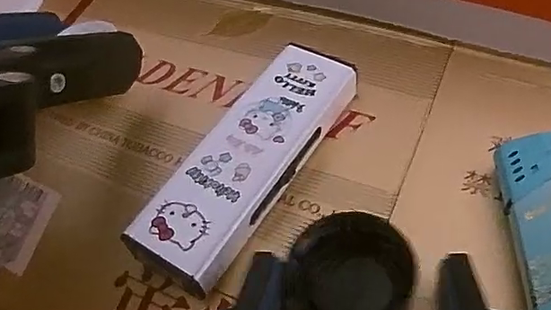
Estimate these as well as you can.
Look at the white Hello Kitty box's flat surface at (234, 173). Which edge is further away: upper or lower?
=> Upper.
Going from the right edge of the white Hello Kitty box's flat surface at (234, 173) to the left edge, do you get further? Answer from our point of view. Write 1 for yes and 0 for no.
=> 1
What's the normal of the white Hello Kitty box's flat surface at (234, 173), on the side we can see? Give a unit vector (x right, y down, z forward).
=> [-0.09, -0.57, -0.82]
